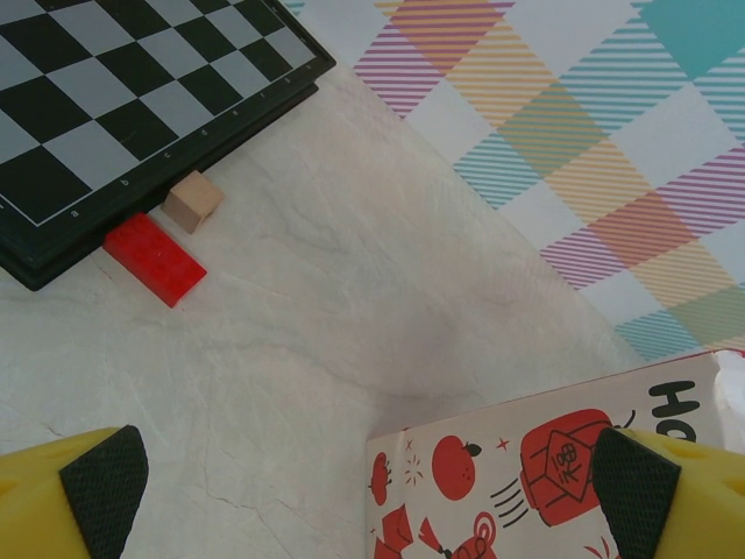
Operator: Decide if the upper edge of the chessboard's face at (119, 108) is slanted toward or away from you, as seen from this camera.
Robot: away
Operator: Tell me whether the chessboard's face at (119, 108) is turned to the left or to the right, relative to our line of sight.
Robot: right
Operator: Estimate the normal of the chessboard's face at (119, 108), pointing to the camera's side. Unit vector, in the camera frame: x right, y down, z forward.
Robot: x=0.57, y=-0.39, z=-0.73
